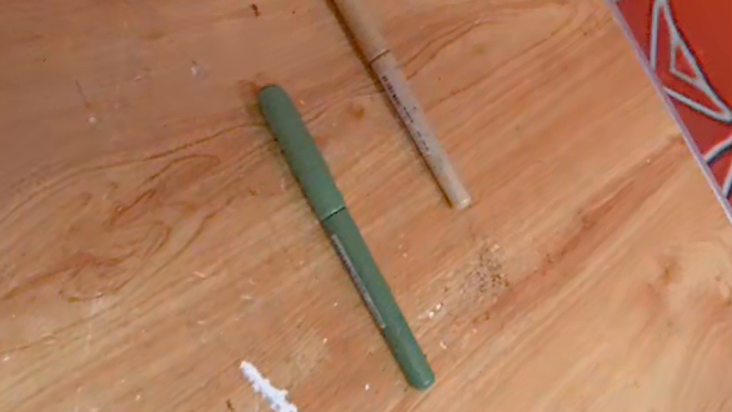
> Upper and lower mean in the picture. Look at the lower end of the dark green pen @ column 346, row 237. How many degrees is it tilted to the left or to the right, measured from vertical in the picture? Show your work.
Ends: lower column 426, row 388; upper column 265, row 86
Result: 28° to the right.
